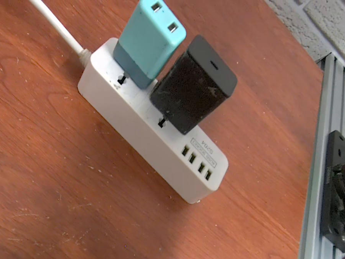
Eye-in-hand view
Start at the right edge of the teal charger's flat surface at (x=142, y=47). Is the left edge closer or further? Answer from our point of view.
Further
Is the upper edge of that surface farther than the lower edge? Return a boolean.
False
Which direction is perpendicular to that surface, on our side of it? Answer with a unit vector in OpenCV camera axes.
(-0.32, 0.45, -0.83)
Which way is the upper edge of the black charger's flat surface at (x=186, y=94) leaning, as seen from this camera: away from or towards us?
Towards
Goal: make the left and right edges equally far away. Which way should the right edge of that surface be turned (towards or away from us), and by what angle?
Turn it 14° away from us
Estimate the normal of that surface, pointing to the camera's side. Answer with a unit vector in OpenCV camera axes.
(-0.26, 0.49, -0.83)
